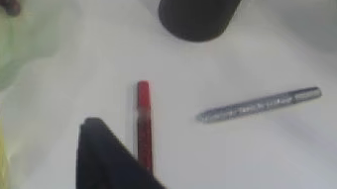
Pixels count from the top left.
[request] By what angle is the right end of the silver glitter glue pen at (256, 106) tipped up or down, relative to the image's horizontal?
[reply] Up by 13 deg
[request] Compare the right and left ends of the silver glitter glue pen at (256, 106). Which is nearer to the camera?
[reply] Left
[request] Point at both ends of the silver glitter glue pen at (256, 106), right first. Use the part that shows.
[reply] (320, 91) and (197, 119)
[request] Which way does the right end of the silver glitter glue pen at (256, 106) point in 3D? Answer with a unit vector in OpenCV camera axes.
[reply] [0.91, -0.24, 0.33]
